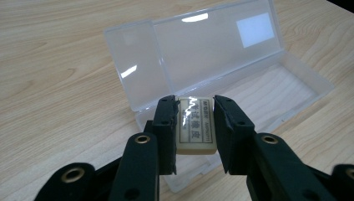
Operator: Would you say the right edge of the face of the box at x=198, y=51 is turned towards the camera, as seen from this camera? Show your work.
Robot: Normal (right, down, forward): [0.44, 0.03, -0.90]
Result: No
